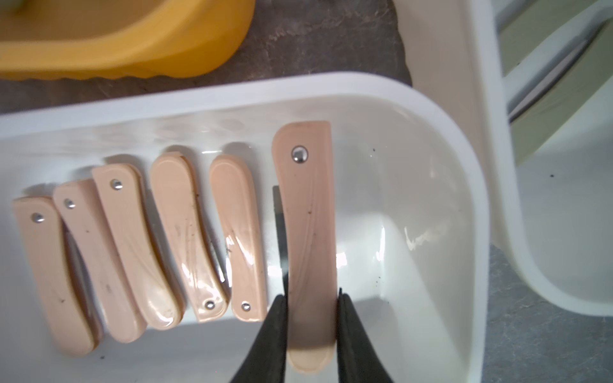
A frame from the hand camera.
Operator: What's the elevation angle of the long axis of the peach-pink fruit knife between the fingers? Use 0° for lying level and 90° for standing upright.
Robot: 6 deg.
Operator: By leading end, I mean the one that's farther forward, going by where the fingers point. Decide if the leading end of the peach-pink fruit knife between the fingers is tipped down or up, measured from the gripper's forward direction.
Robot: Up.
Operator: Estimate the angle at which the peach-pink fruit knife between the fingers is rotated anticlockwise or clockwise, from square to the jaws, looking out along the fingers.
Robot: Anticlockwise by 5 deg.
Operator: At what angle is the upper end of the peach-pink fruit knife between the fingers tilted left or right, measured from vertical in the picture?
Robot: Left by 4 deg.
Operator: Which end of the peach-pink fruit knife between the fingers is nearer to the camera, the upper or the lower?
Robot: Upper.
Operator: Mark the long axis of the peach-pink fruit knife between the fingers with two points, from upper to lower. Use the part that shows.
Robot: (300, 122) and (318, 372)
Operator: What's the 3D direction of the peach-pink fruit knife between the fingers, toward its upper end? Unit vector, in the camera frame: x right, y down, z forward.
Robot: (-0.07, -0.99, -0.13)
